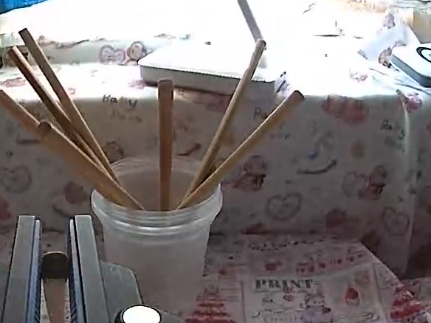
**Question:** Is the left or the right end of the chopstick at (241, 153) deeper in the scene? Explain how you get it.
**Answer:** Ends: left (179, 211); right (299, 92)
Axis, right to left (right, down, forward): [-0.54, 0.53, 0.65]
Result: Left.

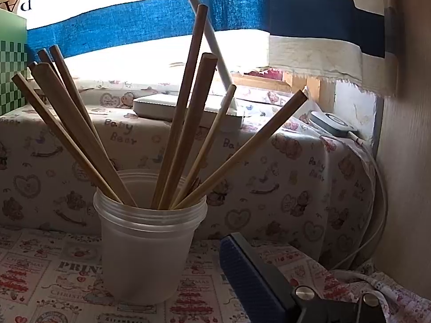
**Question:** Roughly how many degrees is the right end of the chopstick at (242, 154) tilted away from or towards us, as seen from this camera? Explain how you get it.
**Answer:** Ends: right (303, 93); left (175, 210)
Axis, left to right (right, down, forward): [0.68, -0.61, -0.42]
Result: 21° towards.

